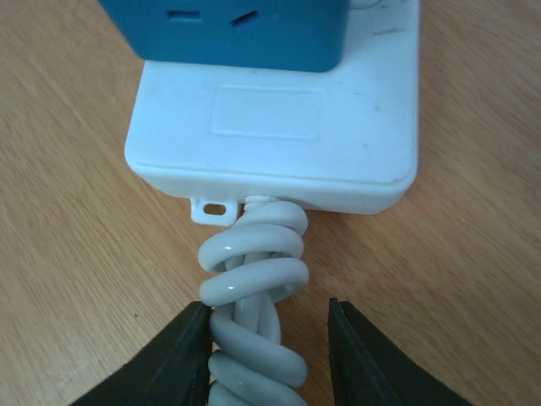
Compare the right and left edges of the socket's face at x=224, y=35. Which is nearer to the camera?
right

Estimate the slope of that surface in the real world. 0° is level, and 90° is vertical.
90°

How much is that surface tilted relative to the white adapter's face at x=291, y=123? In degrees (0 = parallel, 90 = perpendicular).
87°

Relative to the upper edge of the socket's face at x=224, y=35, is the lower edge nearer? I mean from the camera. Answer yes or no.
no

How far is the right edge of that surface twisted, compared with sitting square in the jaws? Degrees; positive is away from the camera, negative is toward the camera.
-7

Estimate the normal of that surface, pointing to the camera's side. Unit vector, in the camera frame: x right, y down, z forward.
[-0.13, 0.97, -0.22]

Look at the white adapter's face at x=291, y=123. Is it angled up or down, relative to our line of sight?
up

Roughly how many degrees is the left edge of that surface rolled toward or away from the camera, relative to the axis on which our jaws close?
6° away

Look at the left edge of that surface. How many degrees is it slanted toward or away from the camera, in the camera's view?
3° away

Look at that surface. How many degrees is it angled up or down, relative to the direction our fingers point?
37° up

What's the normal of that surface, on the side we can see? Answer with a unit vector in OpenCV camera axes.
[-0.11, -0.19, -0.98]

